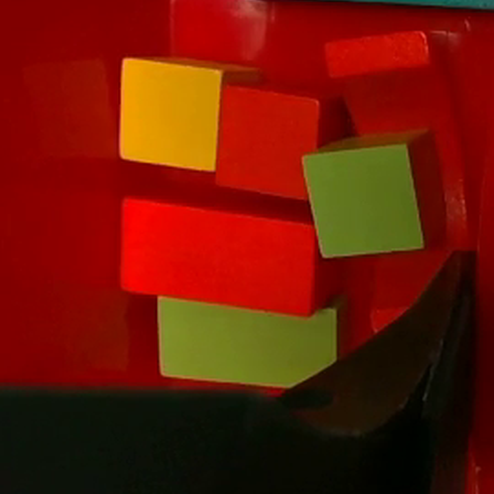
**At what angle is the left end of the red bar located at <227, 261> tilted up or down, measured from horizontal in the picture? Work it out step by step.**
Ends: left <114, 244>; right <330, 276>
Result: 8° up

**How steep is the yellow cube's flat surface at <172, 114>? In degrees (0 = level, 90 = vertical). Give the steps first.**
Normal (right, down, forward): x=-0.37, y=0.27, z=-0.89
Up: x=-0.31, y=0.26, z=-0.91
Result: 4°

